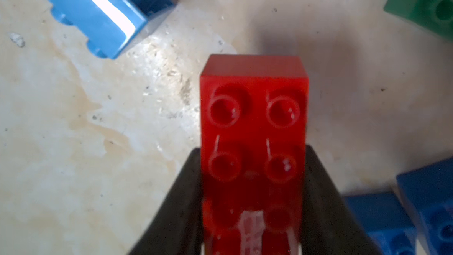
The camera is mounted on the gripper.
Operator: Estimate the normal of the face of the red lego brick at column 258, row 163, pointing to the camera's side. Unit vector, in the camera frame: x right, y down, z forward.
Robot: [-0.08, 0.43, -0.90]
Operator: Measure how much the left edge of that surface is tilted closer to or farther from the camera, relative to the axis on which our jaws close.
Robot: 0°
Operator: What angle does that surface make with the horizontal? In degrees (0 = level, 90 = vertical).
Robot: 6°
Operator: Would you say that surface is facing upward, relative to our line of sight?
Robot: no
